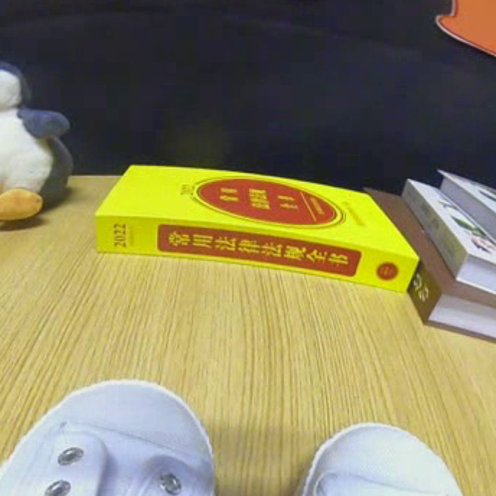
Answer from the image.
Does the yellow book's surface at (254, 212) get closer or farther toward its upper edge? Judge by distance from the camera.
Farther.

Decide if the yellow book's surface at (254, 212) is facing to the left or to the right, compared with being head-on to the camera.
To the right.

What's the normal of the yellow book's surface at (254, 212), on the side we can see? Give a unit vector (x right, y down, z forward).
(0.15, -0.88, -0.44)

